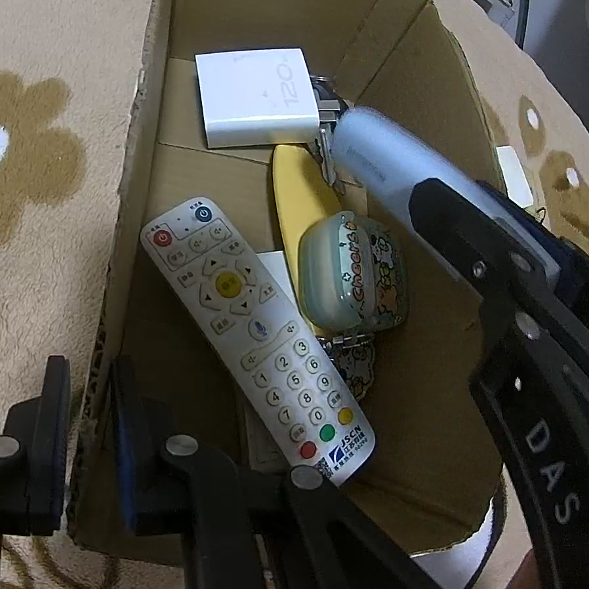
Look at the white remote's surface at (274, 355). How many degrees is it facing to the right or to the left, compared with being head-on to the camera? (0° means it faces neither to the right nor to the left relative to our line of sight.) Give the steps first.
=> Normal (right, down, forward): (0.40, -0.29, -0.87)
Result: to the right by 22 degrees
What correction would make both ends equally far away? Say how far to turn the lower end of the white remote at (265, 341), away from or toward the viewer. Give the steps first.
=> Ends: lower (349, 480); upper (168, 206)
Axis, upper to lower (right, down, forward): (0.59, 0.81, 0.01)
Result: turn it toward the viewer by 4 degrees
